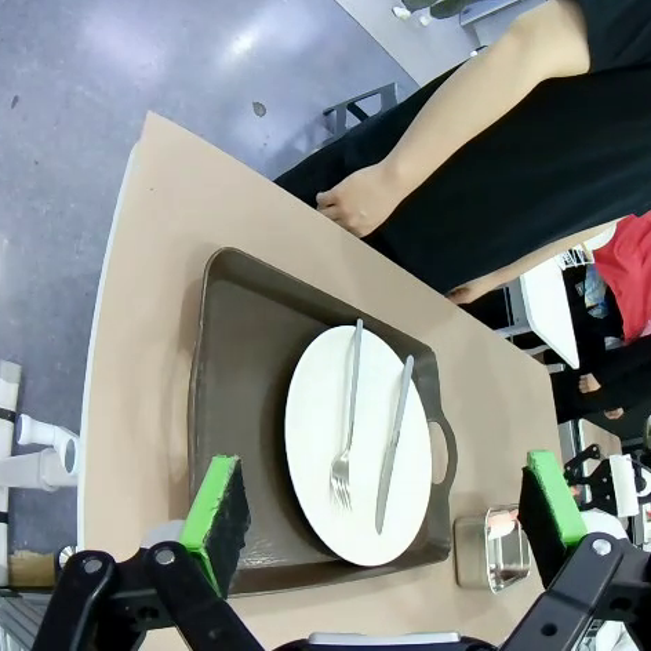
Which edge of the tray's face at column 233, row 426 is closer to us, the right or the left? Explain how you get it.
Normal (right, down, forward): [0.69, -0.25, -0.68]
Result: The left edge.
